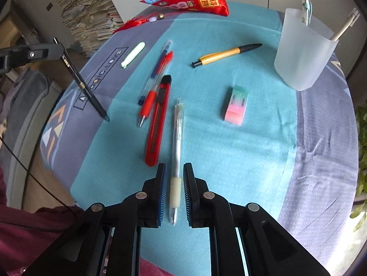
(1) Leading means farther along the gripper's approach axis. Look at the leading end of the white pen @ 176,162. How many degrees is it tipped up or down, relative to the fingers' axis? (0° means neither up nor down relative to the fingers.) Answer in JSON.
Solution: {"direction": "up", "degrees": 52}
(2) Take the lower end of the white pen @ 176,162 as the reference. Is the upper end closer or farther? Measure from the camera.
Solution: Farther.
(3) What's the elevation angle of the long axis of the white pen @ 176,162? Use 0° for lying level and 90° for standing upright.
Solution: 0 deg.
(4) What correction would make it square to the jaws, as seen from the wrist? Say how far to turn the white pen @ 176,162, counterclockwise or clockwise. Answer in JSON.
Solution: {"turn": "counterclockwise", "degrees": 3}
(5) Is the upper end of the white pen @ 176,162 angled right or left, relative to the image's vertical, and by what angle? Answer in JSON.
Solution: {"direction": "right", "degrees": 3}
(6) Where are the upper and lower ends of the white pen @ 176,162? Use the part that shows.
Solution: 179,99 and 173,225
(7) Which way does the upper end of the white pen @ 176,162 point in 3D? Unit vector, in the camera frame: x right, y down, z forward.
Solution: x=0.03, y=-0.94, z=0.34
